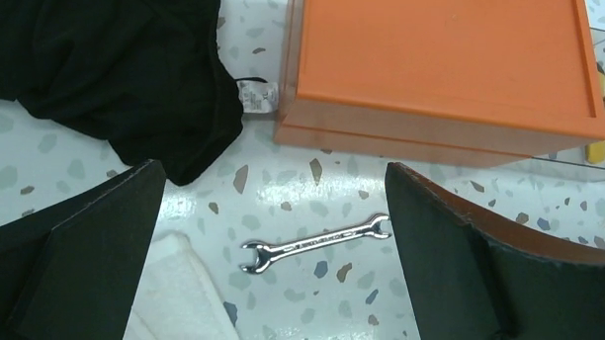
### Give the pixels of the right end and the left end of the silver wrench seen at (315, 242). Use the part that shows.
(390, 222) and (239, 261)

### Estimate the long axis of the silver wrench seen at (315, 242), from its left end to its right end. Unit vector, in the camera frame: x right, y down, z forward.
(0.96, -0.21, 0.21)

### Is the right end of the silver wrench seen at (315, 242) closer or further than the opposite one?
Further

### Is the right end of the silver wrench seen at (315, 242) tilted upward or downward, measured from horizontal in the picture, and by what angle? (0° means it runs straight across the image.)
15° upward

